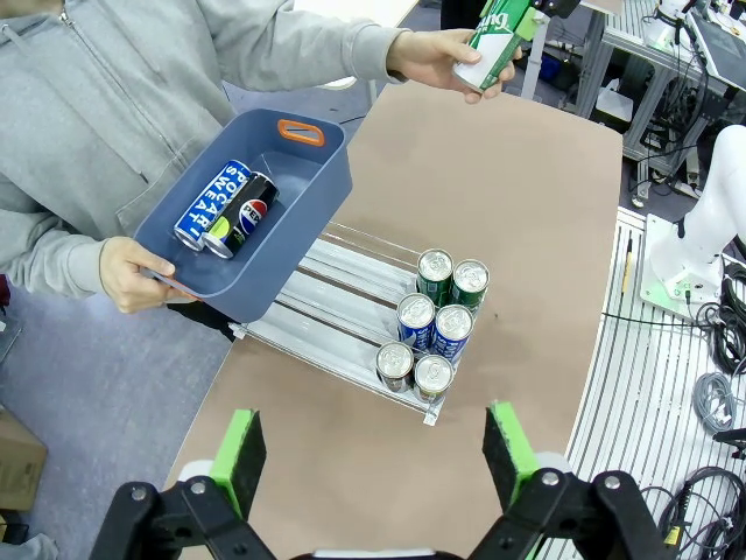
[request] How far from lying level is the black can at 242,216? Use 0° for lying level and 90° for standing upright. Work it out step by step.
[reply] Ends: lower 215,253; upper 270,180
Axis, upper to lower (right, down, forward): (-0.47, 0.80, -0.36)
Up: (-0.08, -0.42, -0.90)
Result: 1°
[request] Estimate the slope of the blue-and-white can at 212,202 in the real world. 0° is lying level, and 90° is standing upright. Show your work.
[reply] Ends: upper 244,164; lower 181,240
Axis, lower to upper (right, down, forward): (0.45, -0.79, 0.42)
Up: (-0.08, -0.42, -0.90)
Result: 5°
